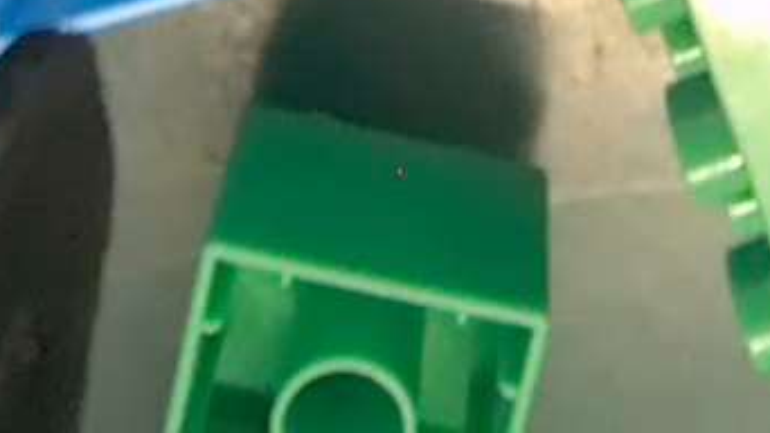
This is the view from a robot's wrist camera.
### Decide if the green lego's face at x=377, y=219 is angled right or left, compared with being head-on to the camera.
Right.

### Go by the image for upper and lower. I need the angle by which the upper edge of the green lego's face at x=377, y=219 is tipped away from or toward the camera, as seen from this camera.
Away by 48 degrees.

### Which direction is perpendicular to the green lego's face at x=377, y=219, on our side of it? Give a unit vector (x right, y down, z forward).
(0.19, -0.73, -0.65)

